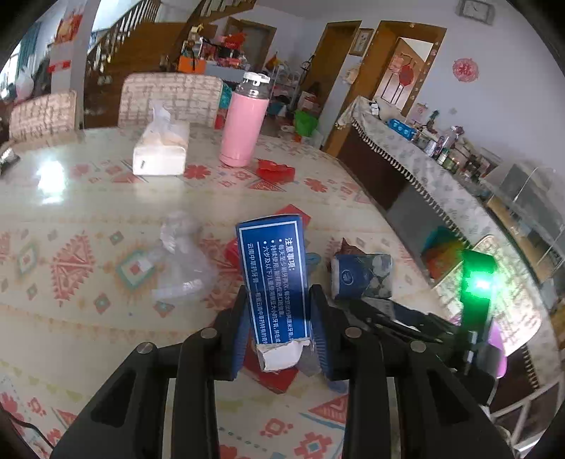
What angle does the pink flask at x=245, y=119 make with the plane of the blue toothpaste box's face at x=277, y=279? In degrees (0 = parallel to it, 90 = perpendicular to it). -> 34°
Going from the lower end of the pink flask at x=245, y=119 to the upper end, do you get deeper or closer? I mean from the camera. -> Closer
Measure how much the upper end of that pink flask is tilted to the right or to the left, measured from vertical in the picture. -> Right by 14°
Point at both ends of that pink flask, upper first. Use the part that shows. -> x=258, y=72 and x=234, y=167
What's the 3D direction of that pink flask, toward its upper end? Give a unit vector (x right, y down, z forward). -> [0.29, -0.74, -0.61]
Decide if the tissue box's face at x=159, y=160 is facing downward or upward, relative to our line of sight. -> Down
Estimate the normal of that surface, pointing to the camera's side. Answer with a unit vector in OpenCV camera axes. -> [0.31, 0.70, -0.65]
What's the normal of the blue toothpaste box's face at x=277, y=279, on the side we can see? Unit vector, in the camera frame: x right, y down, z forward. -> [0.06, 0.09, -0.99]
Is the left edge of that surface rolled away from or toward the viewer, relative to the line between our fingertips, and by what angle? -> Toward by 3°
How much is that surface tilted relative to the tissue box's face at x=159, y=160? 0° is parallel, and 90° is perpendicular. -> 44°
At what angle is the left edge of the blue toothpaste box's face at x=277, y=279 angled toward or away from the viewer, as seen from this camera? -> Toward by 3°
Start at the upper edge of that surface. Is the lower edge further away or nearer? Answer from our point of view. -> Further away
